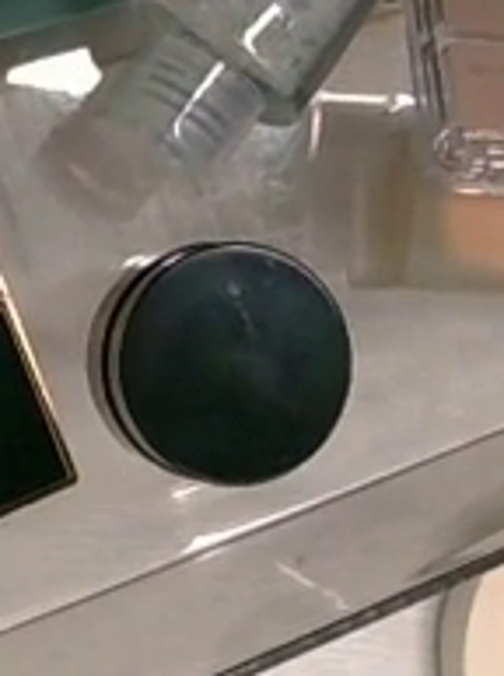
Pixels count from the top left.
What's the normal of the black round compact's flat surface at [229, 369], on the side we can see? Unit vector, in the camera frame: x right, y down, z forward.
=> (0.24, 0.00, -0.97)
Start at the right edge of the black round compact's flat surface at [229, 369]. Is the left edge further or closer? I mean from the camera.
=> Closer.
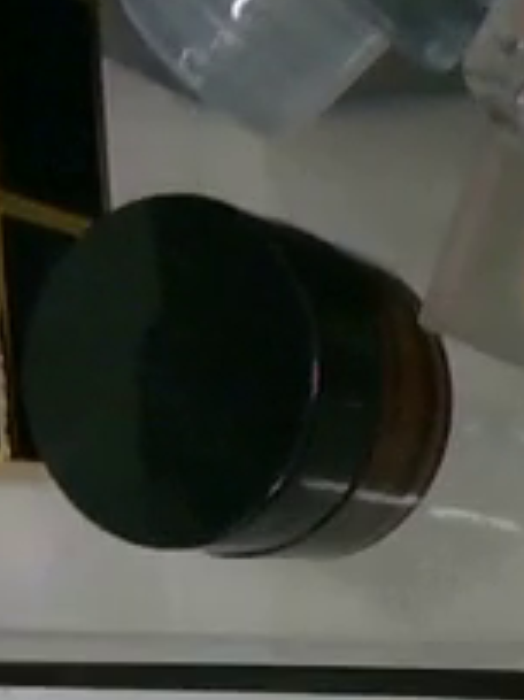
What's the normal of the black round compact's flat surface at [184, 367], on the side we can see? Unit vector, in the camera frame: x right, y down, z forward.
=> (-0.57, -0.21, -0.79)
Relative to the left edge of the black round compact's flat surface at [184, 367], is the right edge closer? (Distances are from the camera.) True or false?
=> True.
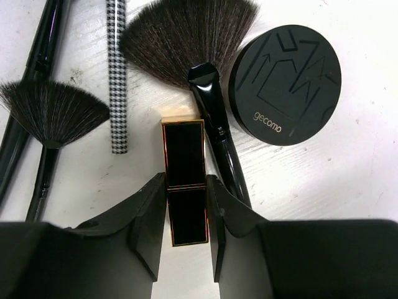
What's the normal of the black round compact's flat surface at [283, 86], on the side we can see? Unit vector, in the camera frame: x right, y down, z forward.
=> (0.17, 0.22, -0.96)
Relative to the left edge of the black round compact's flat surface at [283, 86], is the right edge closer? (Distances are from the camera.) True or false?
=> False.
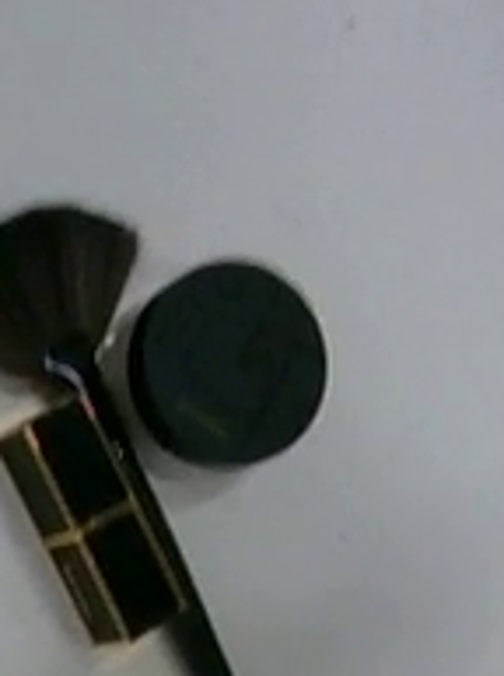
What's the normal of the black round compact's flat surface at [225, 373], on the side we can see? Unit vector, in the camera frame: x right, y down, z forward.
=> (0.51, -0.25, -0.82)
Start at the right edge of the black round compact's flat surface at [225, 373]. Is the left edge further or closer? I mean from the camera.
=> Closer.
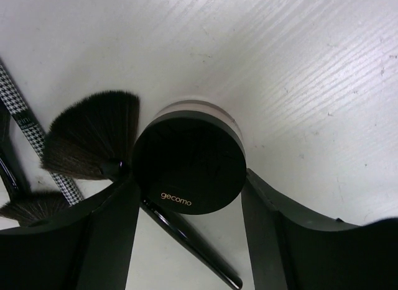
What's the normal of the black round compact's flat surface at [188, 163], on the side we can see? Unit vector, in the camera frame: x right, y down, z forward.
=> (-0.13, 0.40, -0.90)
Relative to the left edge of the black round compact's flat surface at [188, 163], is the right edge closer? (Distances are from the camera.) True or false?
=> True.
